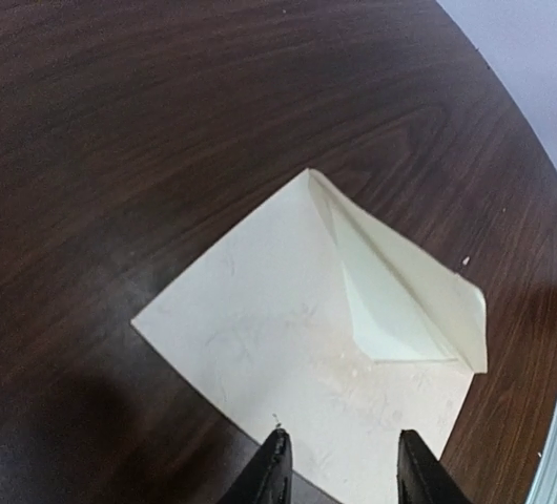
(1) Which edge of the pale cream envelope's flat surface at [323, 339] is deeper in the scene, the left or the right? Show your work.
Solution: Normal (right, down, forward): (0.42, -0.29, -0.86)
Result: Right
